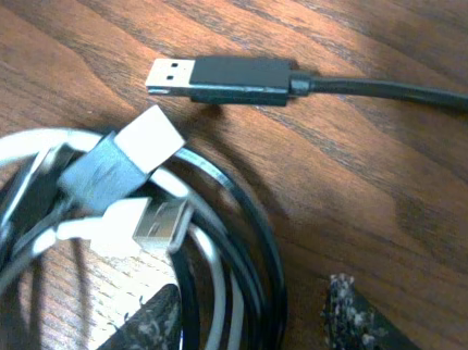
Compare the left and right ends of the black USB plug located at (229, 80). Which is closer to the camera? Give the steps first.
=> Ends: right (309, 84); left (146, 76)
Axis, left to right (right, down, forward): (0.99, 0.08, -0.14)
Result: Right.
